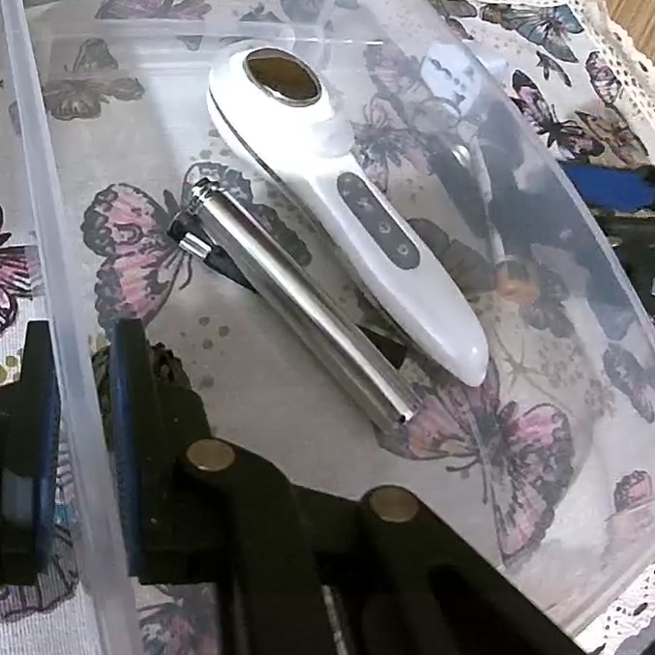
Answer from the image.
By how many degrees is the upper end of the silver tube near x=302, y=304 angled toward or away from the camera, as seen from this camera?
4 degrees away from the camera
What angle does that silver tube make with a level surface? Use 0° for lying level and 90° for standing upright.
2 degrees
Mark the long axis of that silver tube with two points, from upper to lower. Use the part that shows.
x=194, y=186 and x=405, y=423
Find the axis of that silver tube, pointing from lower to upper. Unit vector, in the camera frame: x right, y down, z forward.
(-0.67, -0.74, 0.01)
